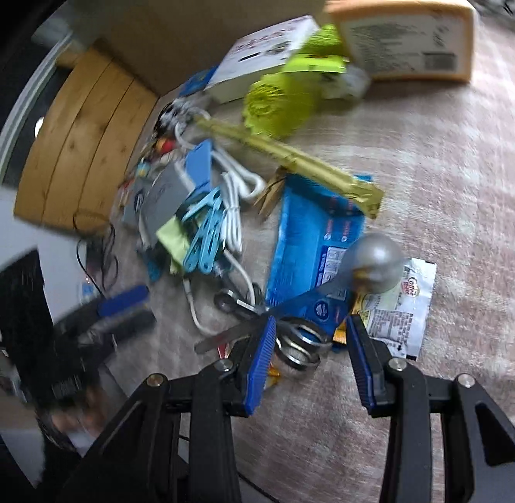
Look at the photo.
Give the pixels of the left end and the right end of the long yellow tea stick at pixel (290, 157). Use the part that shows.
(194, 118) and (382, 206)
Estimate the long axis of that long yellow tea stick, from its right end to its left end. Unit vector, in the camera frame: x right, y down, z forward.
(-0.63, -0.55, 0.55)
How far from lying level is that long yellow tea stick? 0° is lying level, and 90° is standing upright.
1 degree
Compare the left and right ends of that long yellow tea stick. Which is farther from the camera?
the left end
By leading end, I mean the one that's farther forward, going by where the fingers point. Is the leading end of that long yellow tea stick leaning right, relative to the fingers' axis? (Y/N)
N
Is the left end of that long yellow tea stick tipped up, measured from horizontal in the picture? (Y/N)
Y
